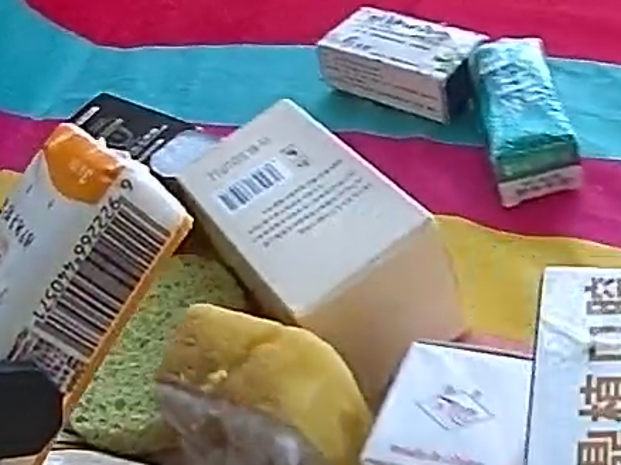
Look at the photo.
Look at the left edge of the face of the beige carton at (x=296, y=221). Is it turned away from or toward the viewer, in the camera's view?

Away

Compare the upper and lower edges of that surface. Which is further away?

Upper

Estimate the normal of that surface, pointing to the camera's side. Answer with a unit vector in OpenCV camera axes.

x=-0.32, y=-0.69, z=-0.65

